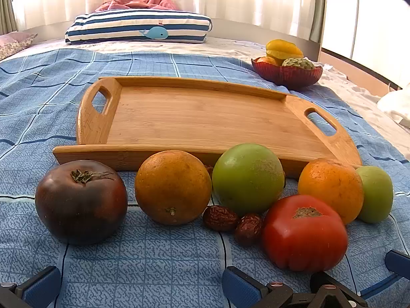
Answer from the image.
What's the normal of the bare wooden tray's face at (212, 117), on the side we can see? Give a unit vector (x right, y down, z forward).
(0.16, -0.83, -0.53)
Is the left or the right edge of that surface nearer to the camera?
left
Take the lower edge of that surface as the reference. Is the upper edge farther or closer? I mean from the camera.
farther
